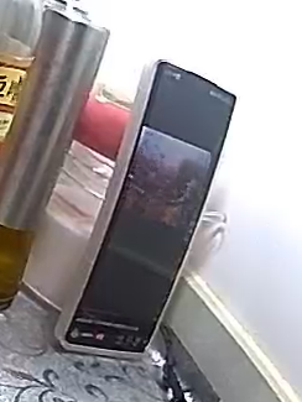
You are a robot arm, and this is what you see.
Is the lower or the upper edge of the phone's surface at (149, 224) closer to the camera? upper
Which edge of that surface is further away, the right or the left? right
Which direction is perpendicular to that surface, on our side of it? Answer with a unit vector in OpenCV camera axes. x=0.64, y=0.37, z=-0.67
